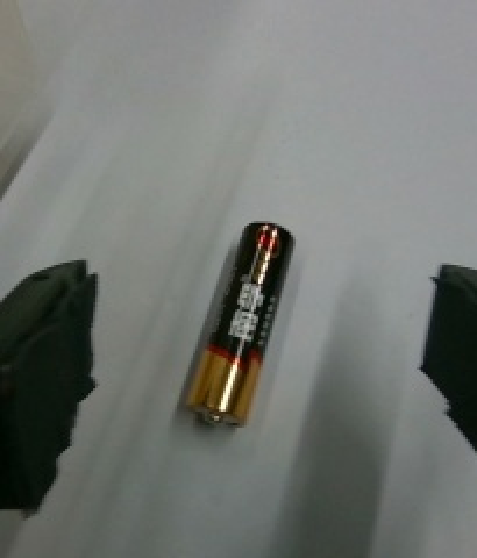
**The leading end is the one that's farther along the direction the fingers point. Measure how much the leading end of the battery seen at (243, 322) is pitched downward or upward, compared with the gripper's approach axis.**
Up by 52°.

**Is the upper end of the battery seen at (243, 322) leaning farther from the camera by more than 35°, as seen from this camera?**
No.

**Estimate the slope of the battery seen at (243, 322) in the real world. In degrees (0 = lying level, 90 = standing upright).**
4°.

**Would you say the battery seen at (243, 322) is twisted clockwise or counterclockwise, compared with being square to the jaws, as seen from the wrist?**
CW.

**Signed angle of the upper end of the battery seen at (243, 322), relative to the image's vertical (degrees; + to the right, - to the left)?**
17

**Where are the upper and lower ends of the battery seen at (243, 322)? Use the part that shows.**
(272, 224) and (212, 423)

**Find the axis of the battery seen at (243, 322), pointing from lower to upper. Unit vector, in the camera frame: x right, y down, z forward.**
x=0.28, y=-0.89, z=0.35

